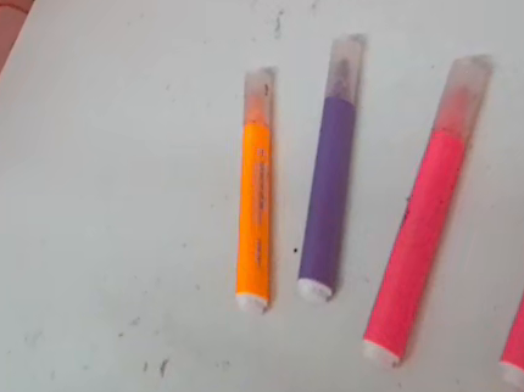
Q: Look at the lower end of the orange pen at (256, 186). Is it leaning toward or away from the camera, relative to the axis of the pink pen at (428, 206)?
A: toward the camera
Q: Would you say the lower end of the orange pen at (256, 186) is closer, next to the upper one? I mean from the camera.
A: yes
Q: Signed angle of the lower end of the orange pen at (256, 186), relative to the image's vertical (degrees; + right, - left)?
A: -1
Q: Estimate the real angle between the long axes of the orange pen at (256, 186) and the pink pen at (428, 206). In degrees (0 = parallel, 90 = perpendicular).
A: 26°
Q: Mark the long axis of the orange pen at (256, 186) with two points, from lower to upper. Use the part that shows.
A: (253, 311) and (258, 68)
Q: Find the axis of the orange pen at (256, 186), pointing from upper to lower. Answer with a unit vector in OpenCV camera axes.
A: x=-0.04, y=0.85, z=-0.53
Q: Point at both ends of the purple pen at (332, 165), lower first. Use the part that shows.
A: (314, 301) and (349, 34)
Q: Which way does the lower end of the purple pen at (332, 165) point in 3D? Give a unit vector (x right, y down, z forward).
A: x=-0.19, y=0.89, z=-0.42
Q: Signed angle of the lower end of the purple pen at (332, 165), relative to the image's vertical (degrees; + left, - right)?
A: 7
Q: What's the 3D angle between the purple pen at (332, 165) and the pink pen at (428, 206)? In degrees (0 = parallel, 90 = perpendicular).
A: 15°
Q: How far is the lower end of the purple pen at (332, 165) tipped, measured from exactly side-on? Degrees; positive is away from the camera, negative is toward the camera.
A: -28
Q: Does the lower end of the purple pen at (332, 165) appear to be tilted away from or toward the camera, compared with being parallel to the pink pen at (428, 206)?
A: toward the camera
